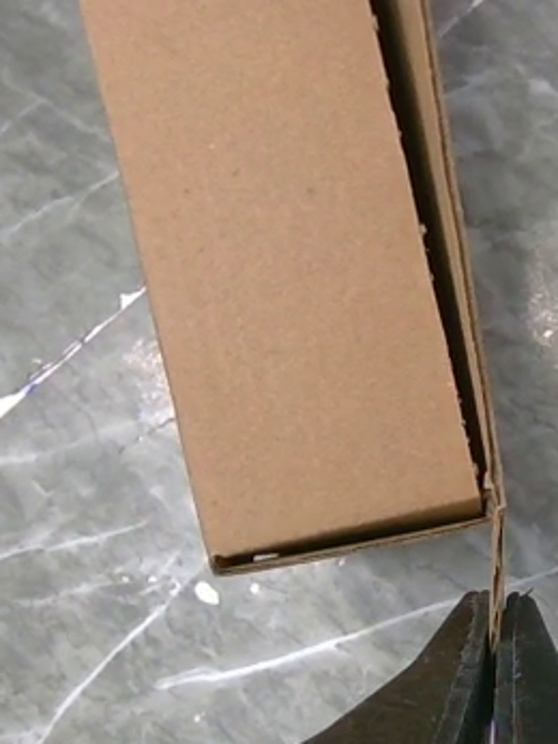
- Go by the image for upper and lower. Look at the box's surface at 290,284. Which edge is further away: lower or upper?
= Upper
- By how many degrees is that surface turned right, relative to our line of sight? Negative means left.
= -15
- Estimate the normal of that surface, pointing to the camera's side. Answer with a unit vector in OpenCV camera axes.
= [-0.27, -0.17, -0.95]
